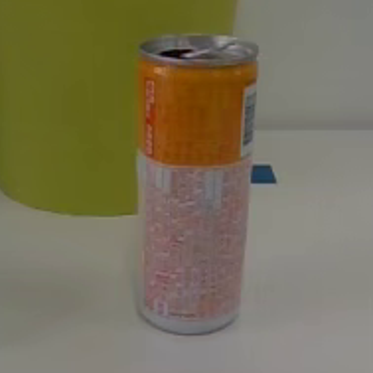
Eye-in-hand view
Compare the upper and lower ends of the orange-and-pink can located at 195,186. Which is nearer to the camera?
the upper end
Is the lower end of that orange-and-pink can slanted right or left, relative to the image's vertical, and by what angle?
left by 3 degrees
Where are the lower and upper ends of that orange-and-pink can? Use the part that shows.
187,331 and 203,34
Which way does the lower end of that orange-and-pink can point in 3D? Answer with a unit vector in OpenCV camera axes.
x=-0.04, y=0.92, z=0.39
